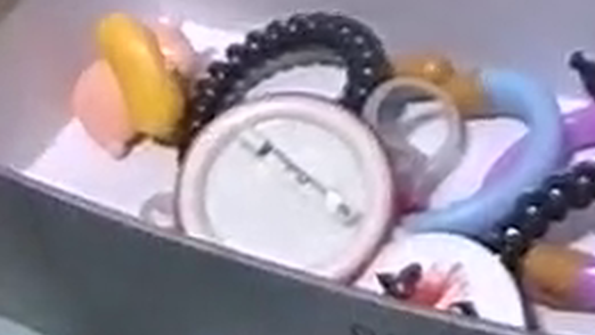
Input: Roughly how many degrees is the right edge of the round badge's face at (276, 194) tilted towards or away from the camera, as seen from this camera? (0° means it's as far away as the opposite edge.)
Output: towards the camera by 14 deg
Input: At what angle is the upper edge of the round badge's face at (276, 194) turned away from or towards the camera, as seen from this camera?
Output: away from the camera by 13 deg
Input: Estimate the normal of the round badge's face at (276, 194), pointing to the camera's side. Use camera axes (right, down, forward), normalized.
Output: [-0.23, -0.24, -0.94]
